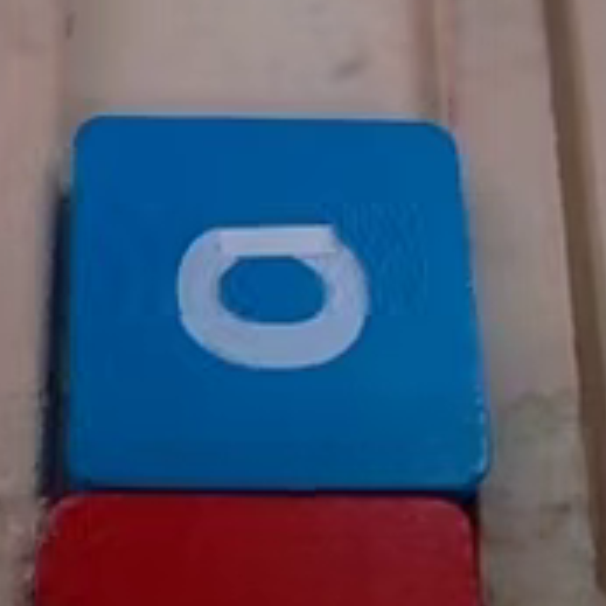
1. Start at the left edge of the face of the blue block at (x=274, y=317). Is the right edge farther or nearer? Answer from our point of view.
Farther.
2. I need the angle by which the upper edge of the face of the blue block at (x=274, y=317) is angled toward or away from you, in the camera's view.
26 degrees away from me.
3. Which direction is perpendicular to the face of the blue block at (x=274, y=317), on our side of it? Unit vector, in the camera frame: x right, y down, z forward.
[0.16, -0.45, -0.88]
